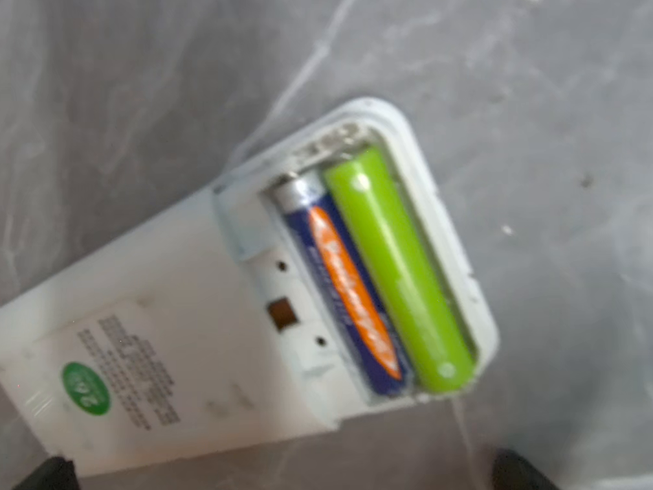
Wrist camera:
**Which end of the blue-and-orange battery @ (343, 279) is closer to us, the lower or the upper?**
Upper

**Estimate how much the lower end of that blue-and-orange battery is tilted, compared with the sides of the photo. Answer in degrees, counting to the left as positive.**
-26

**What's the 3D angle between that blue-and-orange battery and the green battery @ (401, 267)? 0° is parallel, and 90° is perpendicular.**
1°

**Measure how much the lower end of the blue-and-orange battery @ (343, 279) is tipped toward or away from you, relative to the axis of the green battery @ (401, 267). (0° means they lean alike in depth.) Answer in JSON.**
{"direction": "none", "degrees": 0}

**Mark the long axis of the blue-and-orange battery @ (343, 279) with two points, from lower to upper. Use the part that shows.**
(398, 394) and (292, 173)

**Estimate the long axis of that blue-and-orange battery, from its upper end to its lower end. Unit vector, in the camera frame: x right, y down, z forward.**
[0.44, 0.85, 0.28]

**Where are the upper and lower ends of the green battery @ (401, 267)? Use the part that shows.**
(352, 154) and (455, 391)

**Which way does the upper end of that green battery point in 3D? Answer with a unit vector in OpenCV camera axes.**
[-0.43, -0.86, -0.27]

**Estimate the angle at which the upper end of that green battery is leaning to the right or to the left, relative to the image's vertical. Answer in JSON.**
{"direction": "left", "degrees": 24}

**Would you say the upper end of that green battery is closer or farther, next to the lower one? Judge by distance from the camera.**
Closer

